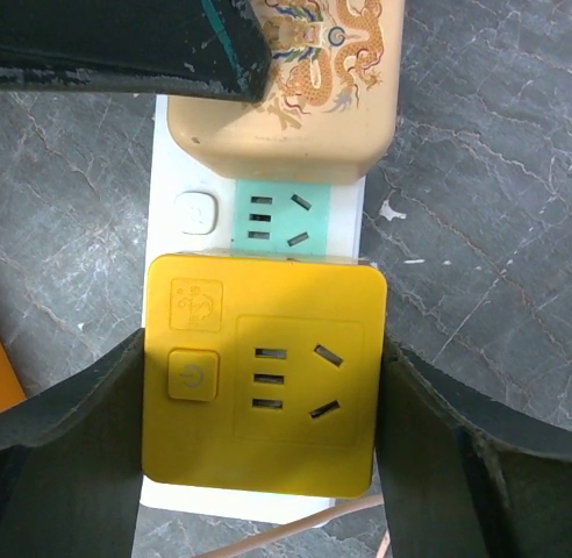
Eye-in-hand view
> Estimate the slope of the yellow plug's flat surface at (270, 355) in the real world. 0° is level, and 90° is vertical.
3 degrees.
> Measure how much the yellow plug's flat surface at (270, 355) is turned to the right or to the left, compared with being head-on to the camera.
2 degrees to the left.
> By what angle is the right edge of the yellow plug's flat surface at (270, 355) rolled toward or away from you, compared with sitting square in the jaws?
3 degrees toward me.
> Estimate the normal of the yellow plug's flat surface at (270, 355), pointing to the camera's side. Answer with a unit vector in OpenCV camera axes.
[-0.01, 0.05, -1.00]
